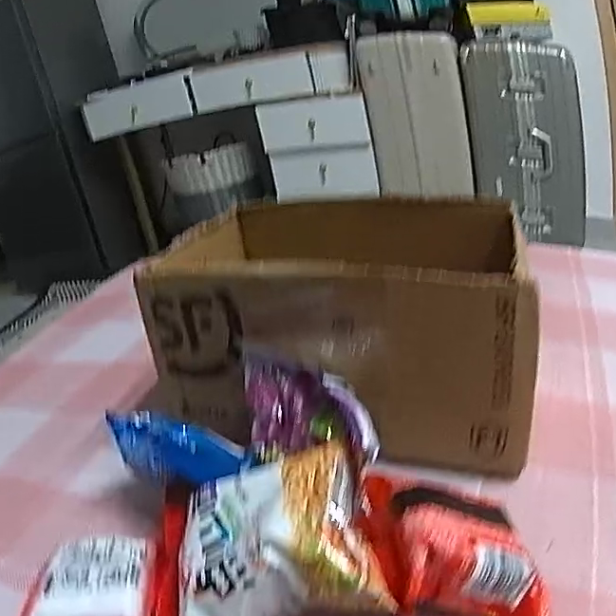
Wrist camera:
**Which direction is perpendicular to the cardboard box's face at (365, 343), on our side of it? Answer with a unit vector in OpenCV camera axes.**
(-0.32, 0.39, -0.86)

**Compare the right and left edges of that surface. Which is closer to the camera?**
right

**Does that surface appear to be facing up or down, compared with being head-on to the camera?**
down

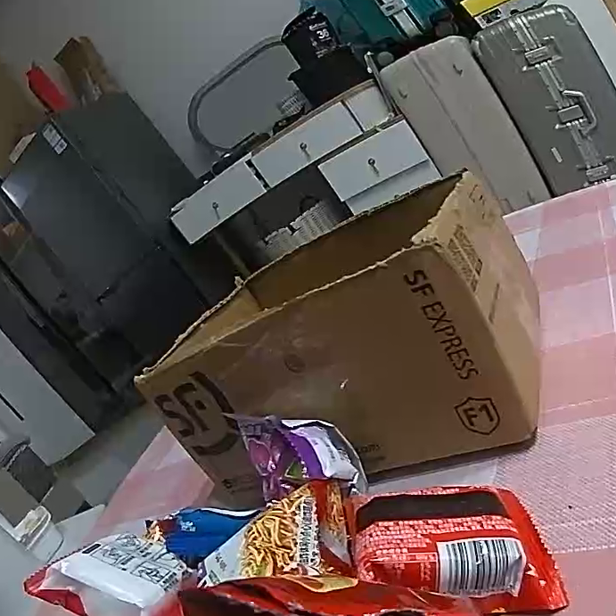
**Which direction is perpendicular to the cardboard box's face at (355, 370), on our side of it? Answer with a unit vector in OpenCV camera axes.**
(-0.37, 0.46, -0.81)

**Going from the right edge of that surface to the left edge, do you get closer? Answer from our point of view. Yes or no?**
no

